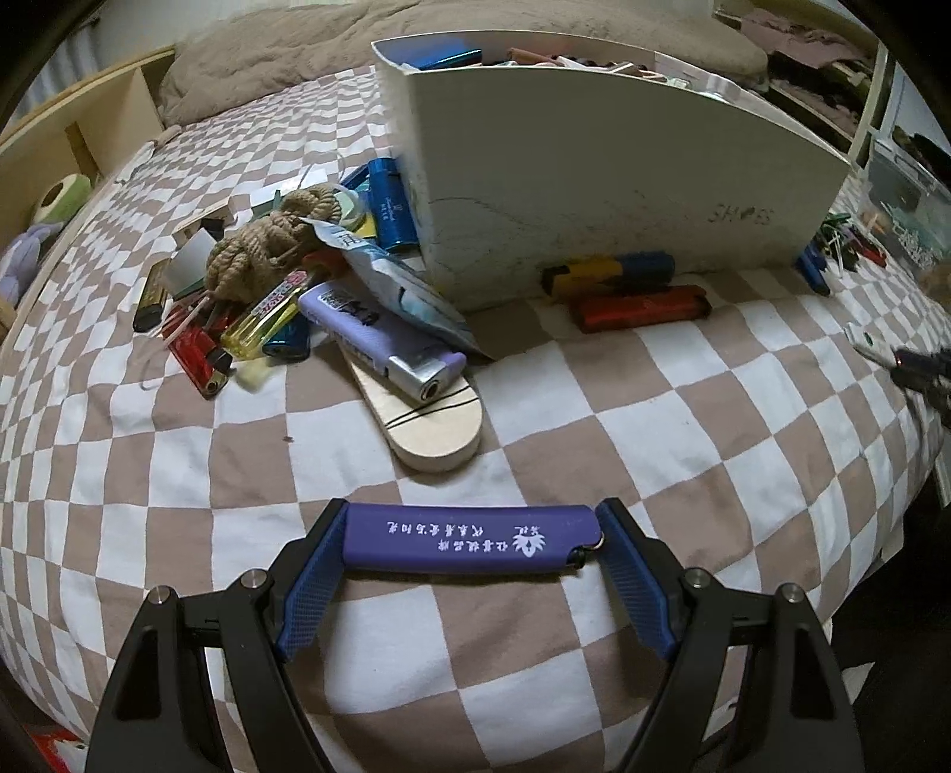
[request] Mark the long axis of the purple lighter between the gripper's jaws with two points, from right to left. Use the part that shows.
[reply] (603,539) and (339,535)
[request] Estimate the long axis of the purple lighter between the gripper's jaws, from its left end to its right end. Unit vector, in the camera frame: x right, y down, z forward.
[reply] (1.00, 0.01, -0.01)
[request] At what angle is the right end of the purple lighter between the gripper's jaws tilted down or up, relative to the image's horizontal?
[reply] 1° down
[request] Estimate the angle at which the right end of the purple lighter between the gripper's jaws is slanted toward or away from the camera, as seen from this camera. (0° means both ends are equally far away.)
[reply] 1° toward the camera
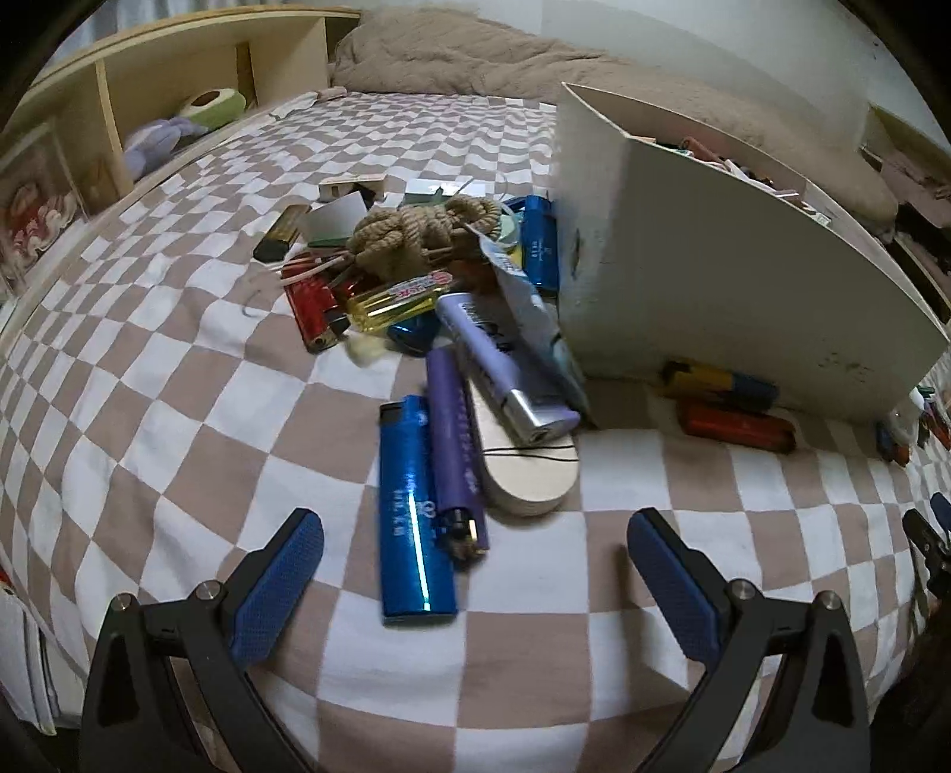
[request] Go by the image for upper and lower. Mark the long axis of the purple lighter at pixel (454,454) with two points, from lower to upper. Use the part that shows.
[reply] (468,560) and (443,347)
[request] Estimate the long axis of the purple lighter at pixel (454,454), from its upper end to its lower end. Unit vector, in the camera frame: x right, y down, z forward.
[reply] (0.13, 0.77, -0.62)
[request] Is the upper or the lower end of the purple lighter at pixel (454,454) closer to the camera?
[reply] the lower end
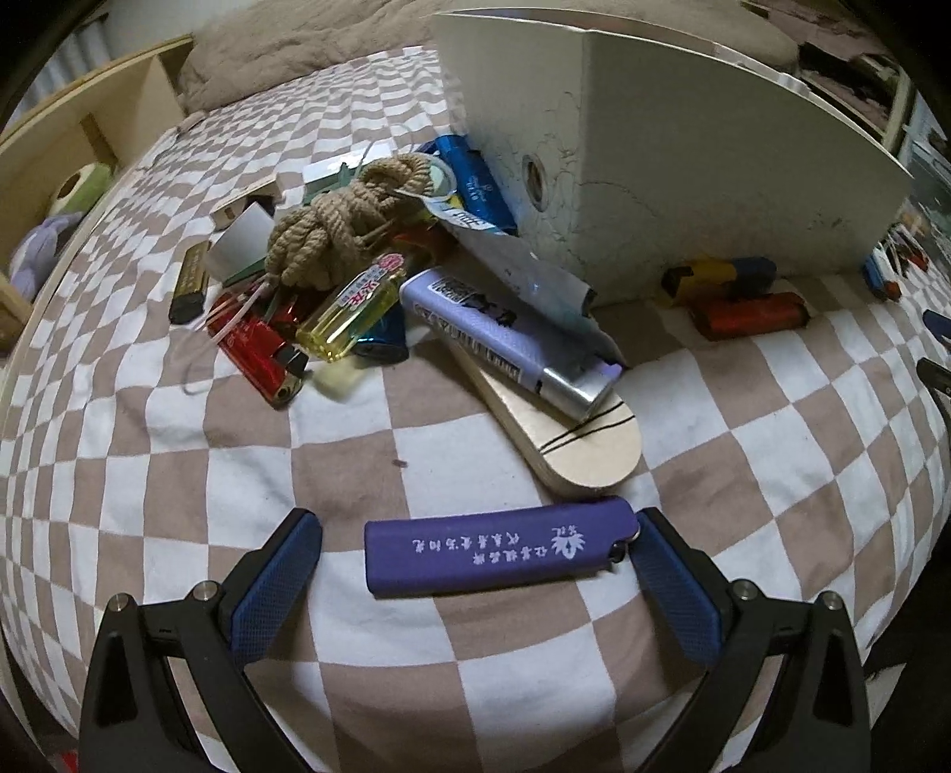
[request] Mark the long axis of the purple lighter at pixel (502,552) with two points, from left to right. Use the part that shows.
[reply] (363,561) and (639,528)
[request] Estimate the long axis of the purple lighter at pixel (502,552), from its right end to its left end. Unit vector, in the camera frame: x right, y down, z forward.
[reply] (-0.99, 0.10, -0.03)
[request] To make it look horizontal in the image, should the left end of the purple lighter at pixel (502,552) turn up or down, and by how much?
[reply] turn it 7° up
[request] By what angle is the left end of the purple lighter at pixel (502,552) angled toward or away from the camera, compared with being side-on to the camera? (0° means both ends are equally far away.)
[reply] 4° toward the camera
